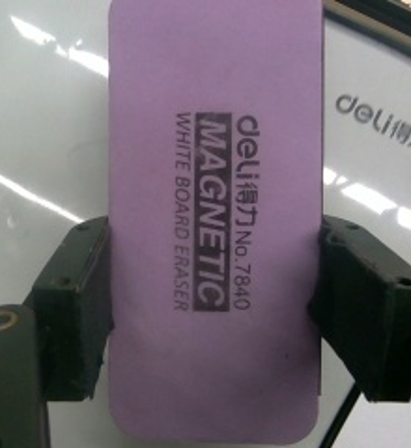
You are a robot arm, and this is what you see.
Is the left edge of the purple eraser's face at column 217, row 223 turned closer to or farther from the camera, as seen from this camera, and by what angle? Closer to the camera by 2°.
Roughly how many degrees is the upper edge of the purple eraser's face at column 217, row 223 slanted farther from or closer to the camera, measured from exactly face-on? Closer to the camera by 5°.
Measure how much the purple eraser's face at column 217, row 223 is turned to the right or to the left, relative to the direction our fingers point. To the left by 4°.
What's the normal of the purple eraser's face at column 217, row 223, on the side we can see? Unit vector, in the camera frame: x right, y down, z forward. [0.01, 0.09, -1.00]
